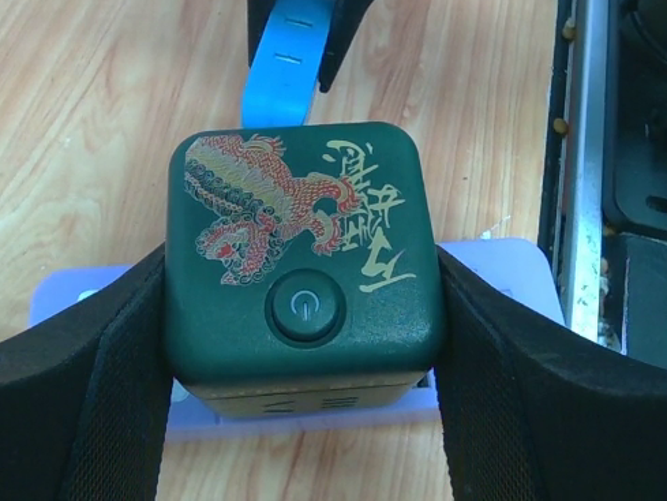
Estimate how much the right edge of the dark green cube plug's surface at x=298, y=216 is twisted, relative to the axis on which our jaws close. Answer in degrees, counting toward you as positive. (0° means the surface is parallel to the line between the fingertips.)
-1
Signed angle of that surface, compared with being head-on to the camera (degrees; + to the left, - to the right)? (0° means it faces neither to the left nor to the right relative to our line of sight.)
0
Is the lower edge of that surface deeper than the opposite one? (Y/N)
N
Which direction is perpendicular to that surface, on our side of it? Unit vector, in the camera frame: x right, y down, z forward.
[0.06, -0.31, -0.95]
